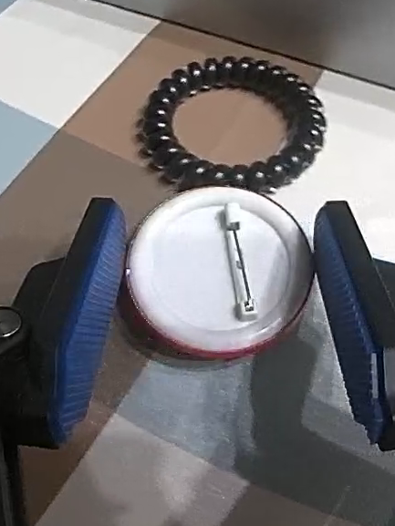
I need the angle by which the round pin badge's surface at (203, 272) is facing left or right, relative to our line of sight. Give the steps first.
Normal (right, down, forward): (-0.06, -0.34, -0.94)
Result: Left by 3 degrees
